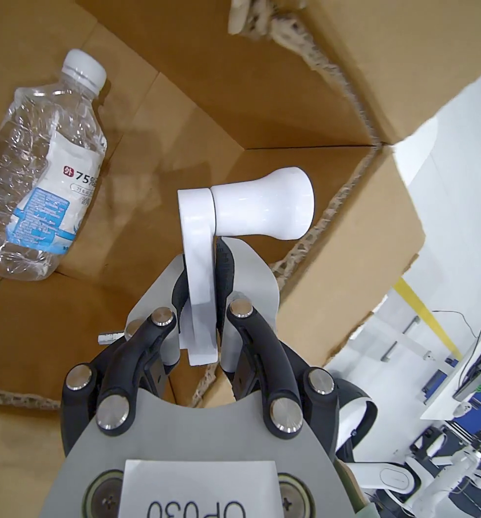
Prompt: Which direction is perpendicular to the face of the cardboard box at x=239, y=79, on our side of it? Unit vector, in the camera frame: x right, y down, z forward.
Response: (-0.55, 0.83, 0.05)

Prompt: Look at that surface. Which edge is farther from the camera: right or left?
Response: the left edge

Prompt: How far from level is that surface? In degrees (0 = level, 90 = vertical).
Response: 89 degrees

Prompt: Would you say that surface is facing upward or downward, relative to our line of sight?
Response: downward

